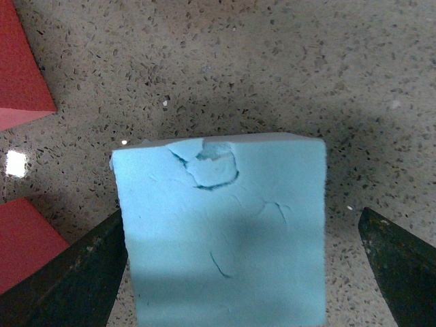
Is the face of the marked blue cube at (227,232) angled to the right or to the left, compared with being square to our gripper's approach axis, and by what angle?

Left by 1°

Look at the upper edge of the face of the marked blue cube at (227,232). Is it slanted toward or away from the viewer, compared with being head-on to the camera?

Toward

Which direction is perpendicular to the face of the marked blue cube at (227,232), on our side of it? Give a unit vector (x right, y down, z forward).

[-0.01, 0.11, -0.99]

